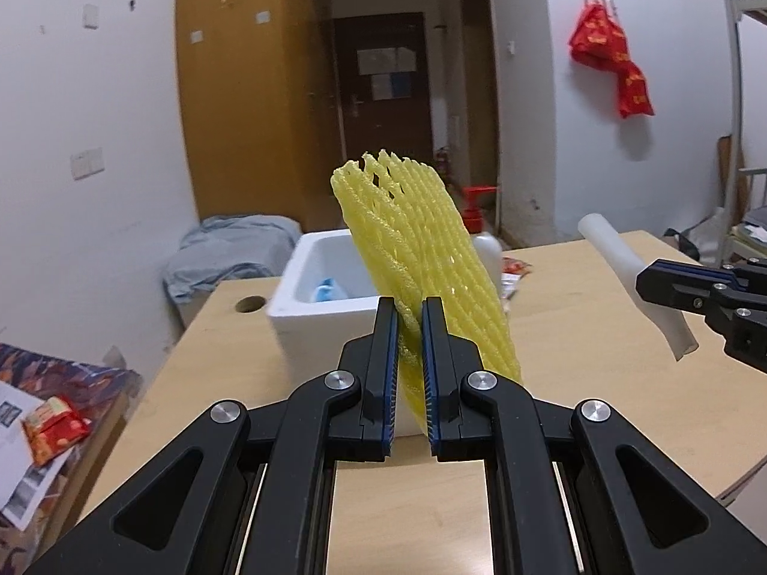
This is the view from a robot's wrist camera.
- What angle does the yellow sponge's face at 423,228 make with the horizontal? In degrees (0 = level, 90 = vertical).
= 52 deg
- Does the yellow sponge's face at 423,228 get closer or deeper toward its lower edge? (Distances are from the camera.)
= Closer
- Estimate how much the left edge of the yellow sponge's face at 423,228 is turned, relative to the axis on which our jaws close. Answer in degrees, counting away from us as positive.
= -36
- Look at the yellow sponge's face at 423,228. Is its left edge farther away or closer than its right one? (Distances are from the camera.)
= Closer
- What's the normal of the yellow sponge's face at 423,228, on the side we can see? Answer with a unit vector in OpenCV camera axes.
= (0.55, -0.35, -0.76)
